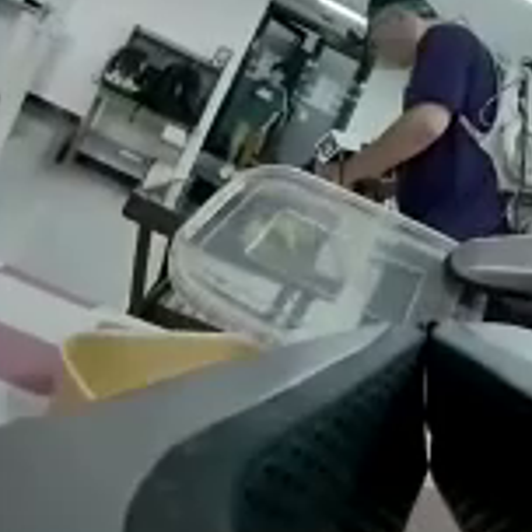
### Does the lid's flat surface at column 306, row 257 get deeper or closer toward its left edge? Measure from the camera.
Closer

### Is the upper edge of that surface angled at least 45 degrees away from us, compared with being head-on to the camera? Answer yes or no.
No

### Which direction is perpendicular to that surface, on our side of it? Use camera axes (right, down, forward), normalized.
(0.10, -0.35, -0.93)

